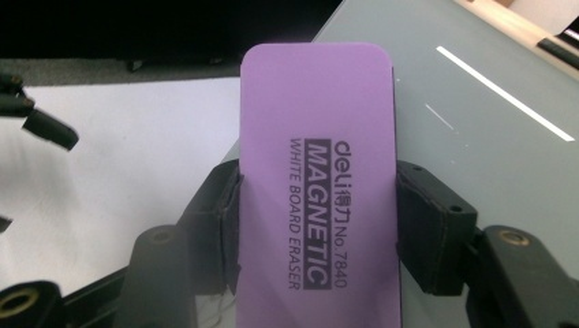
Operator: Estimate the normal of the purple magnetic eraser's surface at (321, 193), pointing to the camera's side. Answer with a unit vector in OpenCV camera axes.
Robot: [-0.06, -0.07, -1.00]
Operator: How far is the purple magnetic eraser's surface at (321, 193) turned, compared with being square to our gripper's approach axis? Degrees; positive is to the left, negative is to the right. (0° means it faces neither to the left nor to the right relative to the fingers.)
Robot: 4
